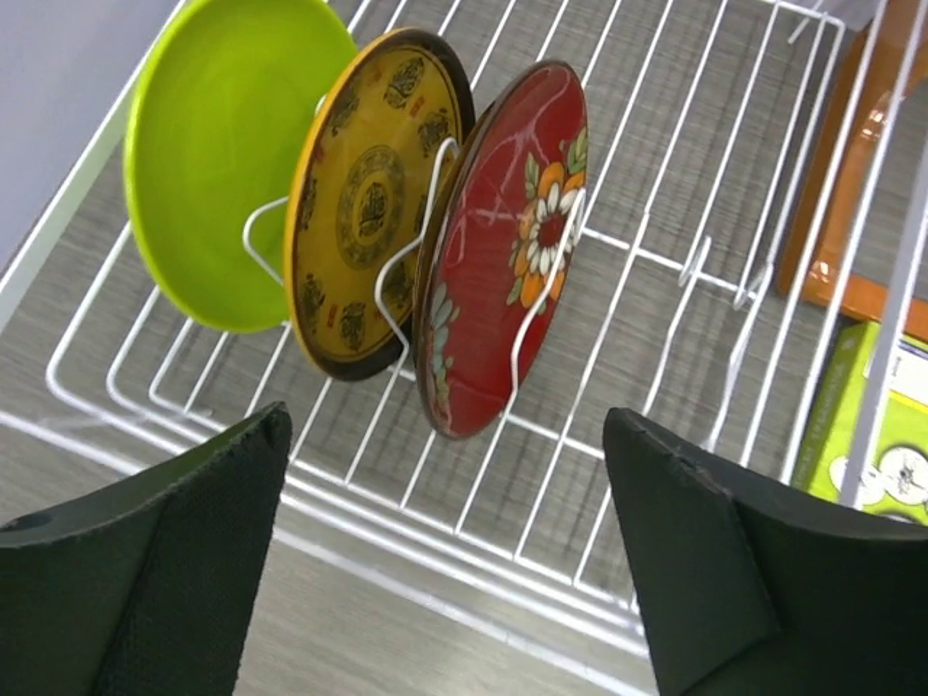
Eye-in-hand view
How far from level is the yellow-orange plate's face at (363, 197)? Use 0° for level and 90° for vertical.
73°

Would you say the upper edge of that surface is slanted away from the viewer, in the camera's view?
nope

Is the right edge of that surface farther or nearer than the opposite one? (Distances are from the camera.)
farther

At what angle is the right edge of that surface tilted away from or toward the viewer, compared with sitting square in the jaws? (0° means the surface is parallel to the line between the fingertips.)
away from the viewer by 59°

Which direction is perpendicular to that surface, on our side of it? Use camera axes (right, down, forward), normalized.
[0.86, 0.35, -0.37]

